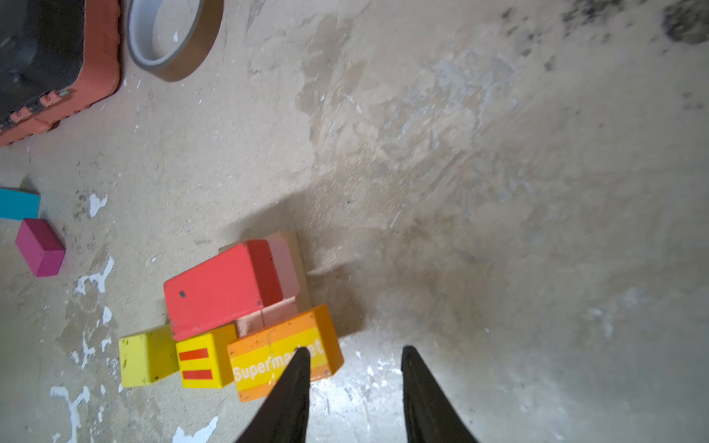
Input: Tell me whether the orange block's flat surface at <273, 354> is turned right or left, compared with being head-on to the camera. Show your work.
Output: Normal (right, down, forward): [-0.35, -0.04, -0.94]
Result: left
